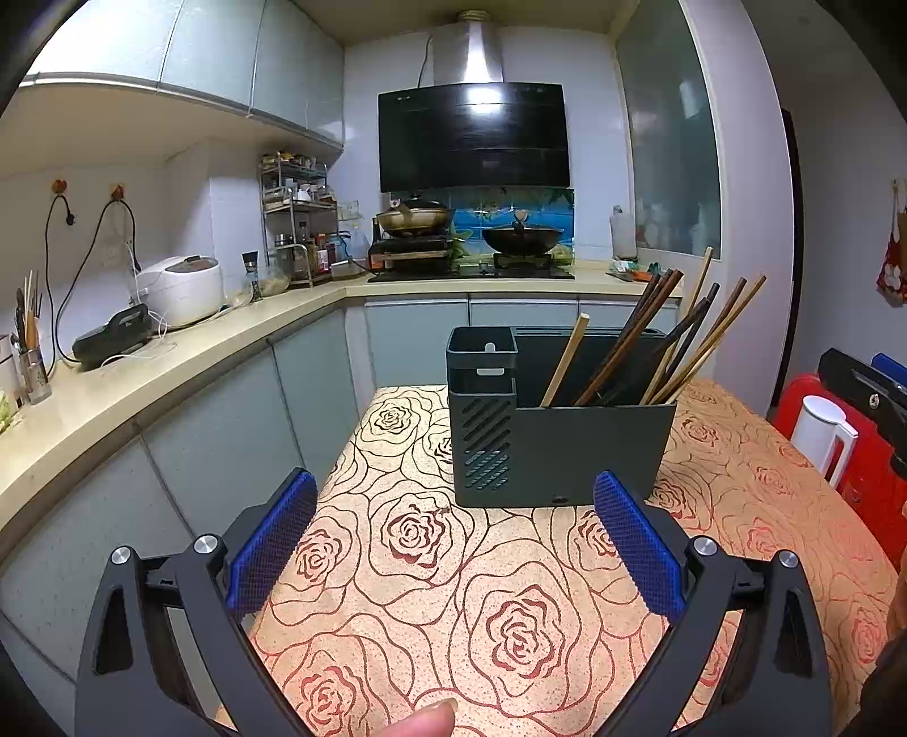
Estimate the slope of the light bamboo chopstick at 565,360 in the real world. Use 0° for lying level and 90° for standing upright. 64 degrees.
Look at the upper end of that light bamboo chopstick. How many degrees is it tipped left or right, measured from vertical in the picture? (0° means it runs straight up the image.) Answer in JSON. {"direction": "right", "degrees": 25}
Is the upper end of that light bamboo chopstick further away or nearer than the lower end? Nearer.
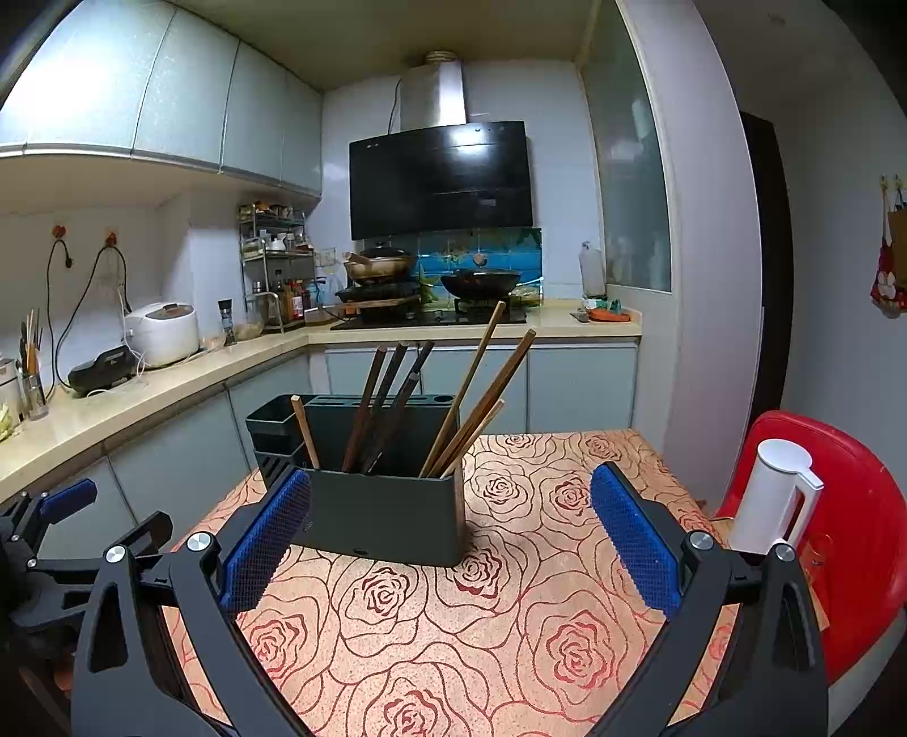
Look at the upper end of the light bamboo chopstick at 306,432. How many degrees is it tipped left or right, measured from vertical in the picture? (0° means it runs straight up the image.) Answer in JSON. {"direction": "left", "degrees": 17}
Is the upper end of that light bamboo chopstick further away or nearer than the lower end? Nearer.
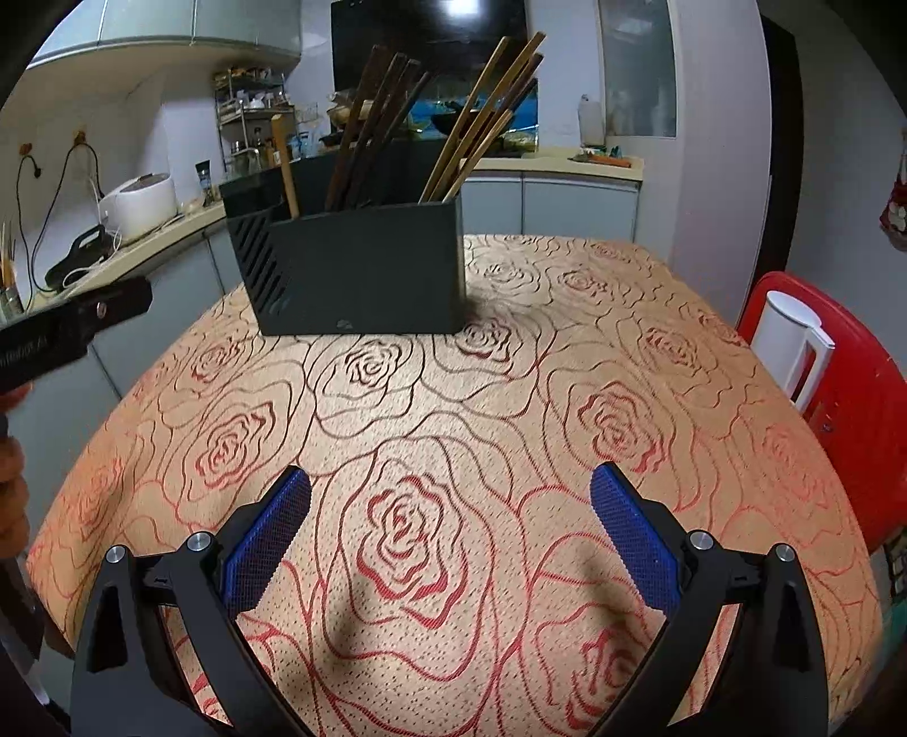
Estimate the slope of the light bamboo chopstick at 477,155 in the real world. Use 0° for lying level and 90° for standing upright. 54 degrees.
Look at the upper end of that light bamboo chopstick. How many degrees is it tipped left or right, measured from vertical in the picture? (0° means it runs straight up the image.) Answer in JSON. {"direction": "right", "degrees": 36}
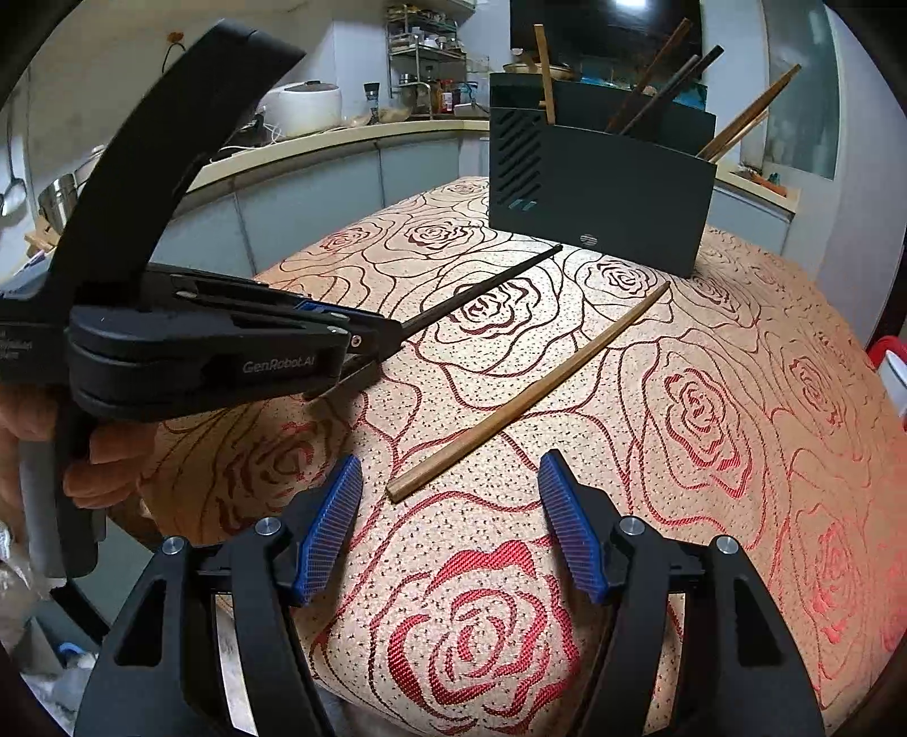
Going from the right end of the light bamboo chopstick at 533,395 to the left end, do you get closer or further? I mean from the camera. Closer.
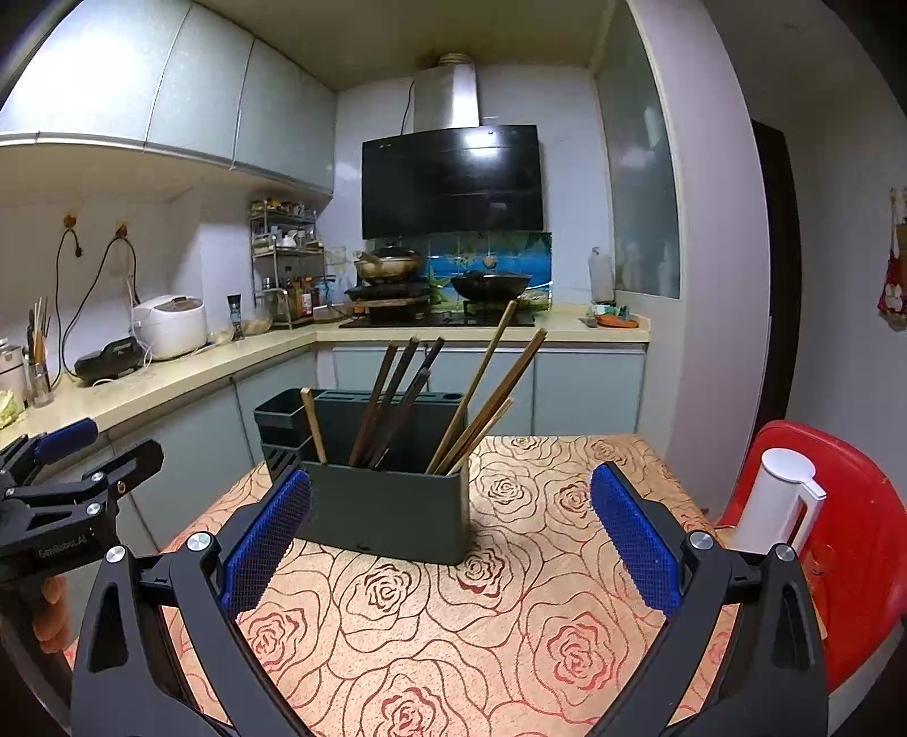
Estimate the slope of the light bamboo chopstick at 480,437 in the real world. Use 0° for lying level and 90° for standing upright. 55 degrees.
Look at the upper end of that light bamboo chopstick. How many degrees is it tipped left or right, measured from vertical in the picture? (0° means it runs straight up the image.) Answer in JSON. {"direction": "right", "degrees": 39}
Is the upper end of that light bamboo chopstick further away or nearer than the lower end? Nearer.
